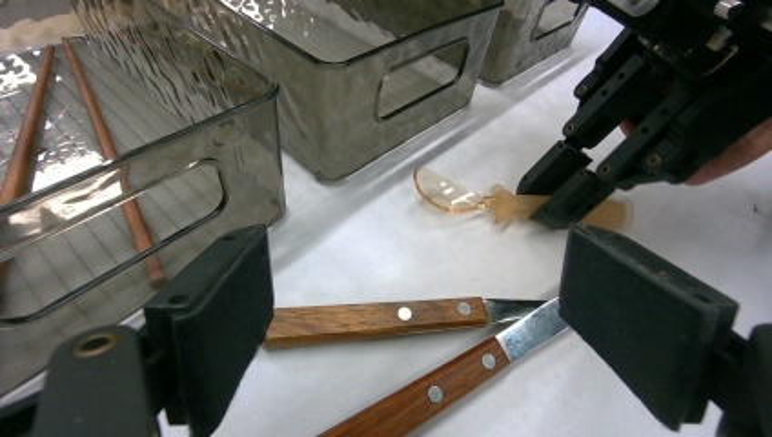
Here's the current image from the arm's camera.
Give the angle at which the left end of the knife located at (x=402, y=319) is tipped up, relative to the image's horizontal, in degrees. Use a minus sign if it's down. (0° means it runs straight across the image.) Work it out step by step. Ends: left (x=262, y=331); right (x=544, y=306)
Result: -5
